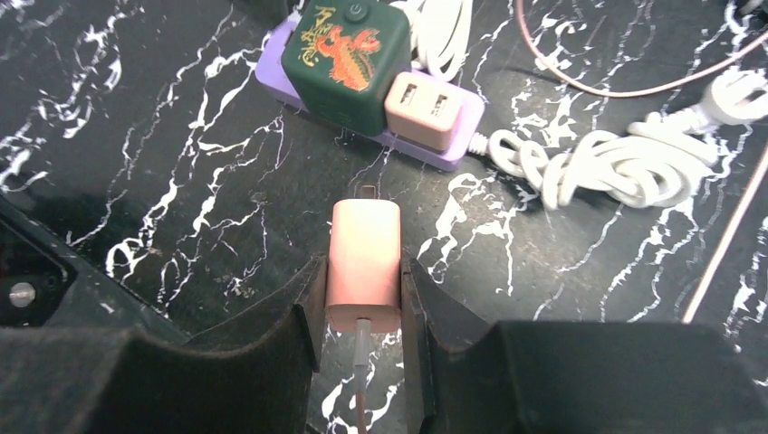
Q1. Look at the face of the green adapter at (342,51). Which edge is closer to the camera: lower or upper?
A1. The lower edge

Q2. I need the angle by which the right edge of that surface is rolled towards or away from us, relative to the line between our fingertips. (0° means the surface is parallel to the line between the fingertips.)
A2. 6 degrees towards us

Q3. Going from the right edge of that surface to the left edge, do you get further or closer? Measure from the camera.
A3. Further

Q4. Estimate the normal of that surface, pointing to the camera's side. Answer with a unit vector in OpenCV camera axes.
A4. x=-0.09, y=-0.14, z=-0.99

